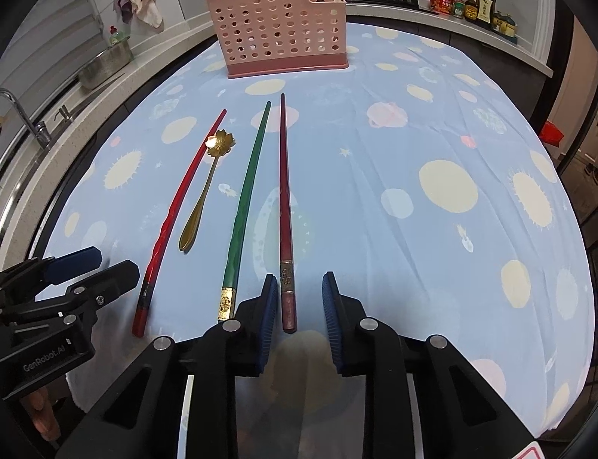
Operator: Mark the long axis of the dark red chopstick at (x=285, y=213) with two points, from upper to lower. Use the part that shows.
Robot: (x=283, y=93) and (x=290, y=334)
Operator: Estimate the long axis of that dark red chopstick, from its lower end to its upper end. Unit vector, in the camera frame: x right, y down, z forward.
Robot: (-0.06, -0.87, 0.50)
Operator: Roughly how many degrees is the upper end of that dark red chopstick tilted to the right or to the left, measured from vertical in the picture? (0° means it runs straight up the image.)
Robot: Left by 2 degrees
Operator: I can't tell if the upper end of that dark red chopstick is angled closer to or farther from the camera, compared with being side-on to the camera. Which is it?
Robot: Farther
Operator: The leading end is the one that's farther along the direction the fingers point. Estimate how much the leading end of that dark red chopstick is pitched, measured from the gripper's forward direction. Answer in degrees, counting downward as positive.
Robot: -44
